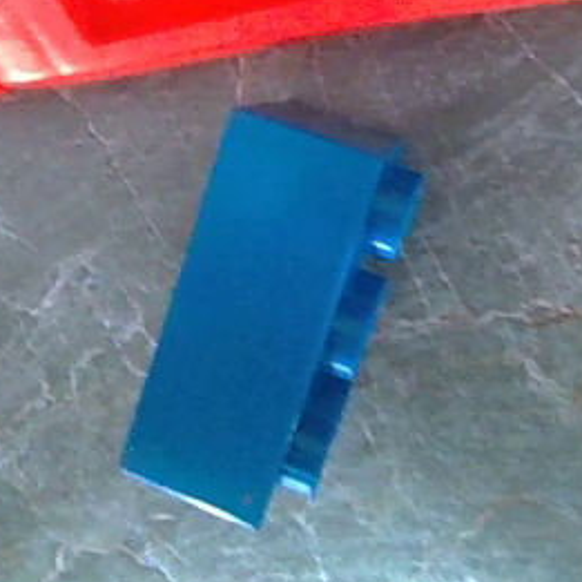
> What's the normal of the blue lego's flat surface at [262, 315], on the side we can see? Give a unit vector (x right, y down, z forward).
[-0.19, 0.24, -0.95]
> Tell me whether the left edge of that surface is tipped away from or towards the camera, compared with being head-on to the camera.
Away
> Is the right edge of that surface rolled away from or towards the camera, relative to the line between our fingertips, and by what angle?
11° towards
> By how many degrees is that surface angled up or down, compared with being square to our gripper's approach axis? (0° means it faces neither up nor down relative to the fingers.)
25° up
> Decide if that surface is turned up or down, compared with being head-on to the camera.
Down
